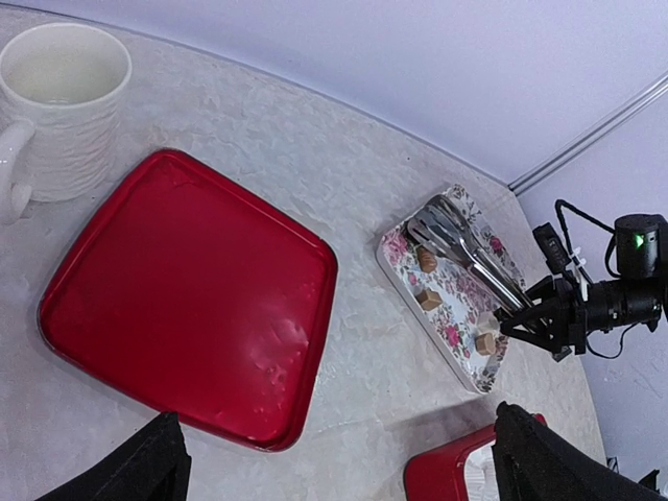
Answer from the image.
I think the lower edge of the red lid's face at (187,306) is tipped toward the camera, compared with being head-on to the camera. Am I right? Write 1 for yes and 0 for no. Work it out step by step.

Normal (right, down, forward): [0.59, -0.45, -0.67]
Result: 1

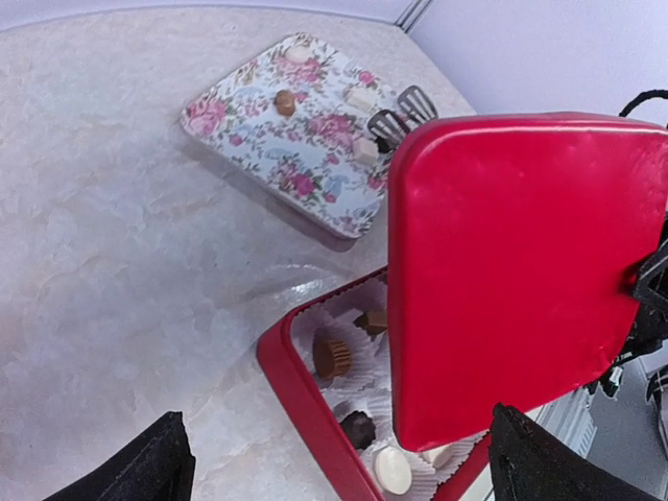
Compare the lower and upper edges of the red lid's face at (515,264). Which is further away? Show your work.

Normal (right, down, forward): [0.17, 0.40, -0.90]
Result: the lower edge

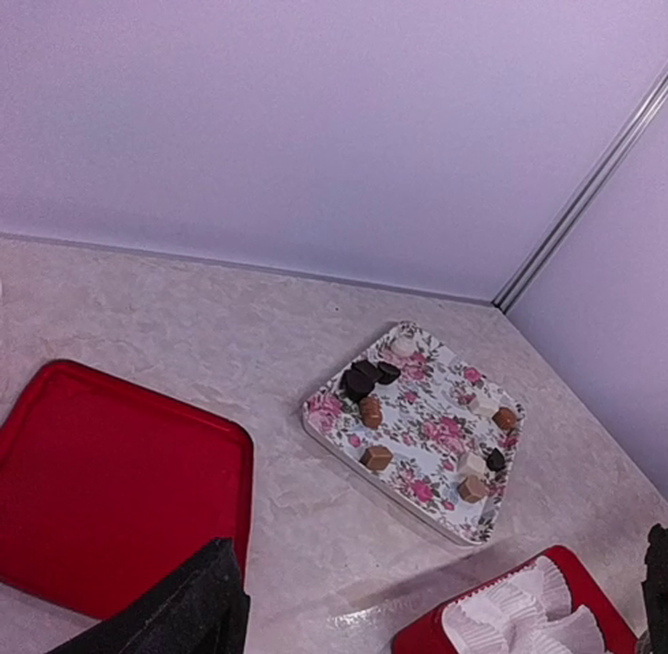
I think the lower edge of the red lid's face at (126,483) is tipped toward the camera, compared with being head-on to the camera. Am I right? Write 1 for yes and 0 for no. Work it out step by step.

Normal (right, down, forward): [0.44, -0.74, -0.52]
Result: 1

